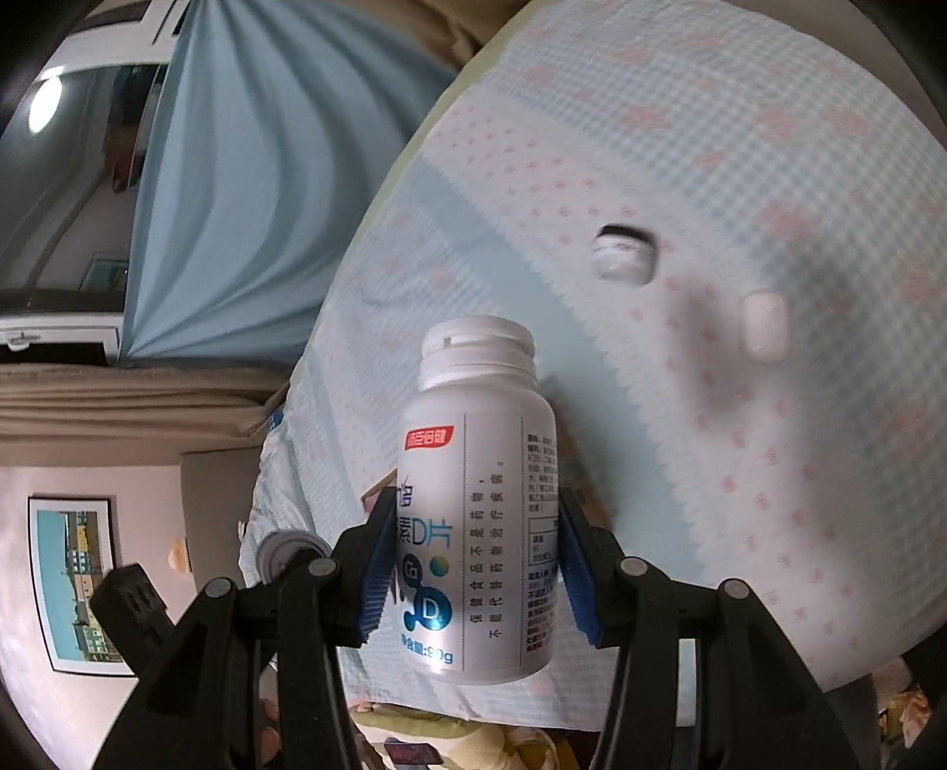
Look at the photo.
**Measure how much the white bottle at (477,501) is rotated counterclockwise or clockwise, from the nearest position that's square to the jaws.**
0 deg

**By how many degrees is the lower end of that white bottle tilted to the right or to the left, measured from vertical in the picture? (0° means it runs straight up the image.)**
0 deg

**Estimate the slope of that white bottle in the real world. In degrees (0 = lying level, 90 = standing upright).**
12 deg

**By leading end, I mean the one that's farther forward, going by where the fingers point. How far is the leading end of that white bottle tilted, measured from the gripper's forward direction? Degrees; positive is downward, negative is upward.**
-57

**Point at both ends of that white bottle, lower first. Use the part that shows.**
(477,684) and (477,316)

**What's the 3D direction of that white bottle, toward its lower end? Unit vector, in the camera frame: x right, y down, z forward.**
(0.00, 0.94, -0.34)

